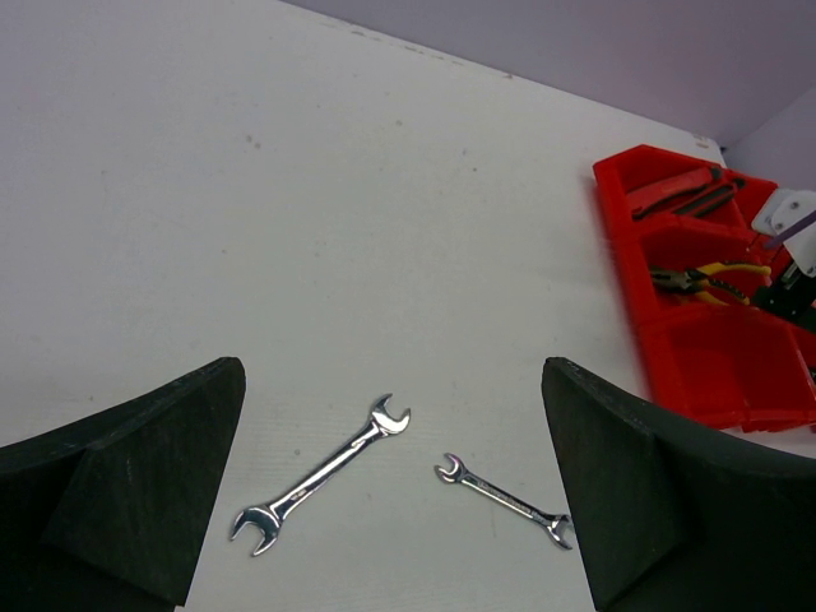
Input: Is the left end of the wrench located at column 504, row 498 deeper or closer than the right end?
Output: closer
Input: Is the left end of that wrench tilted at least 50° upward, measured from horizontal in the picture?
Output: no
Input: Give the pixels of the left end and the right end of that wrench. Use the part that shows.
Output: column 437, row 462 and column 576, row 537
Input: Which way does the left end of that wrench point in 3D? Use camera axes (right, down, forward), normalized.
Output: x=-0.86, y=-0.50, z=-0.10
